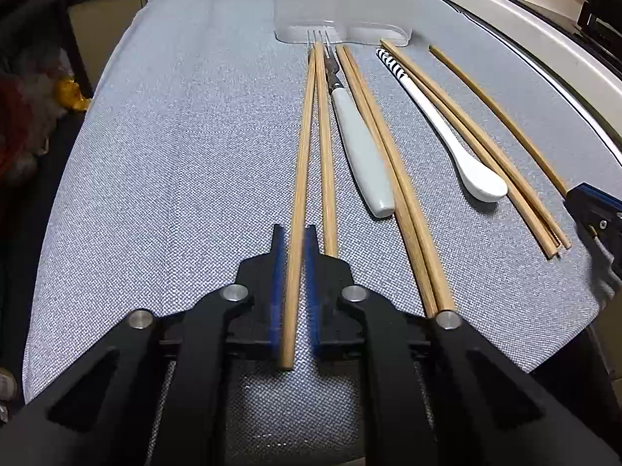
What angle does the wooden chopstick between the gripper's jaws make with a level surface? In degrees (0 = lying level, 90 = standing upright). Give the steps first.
Ends: lower column 284, row 369; upper column 312, row 52
Axis, upper to lower (right, down, forward): [-0.04, 0.84, -0.54]
Up: [0.07, -0.51, -0.86]
Result: 2 deg.
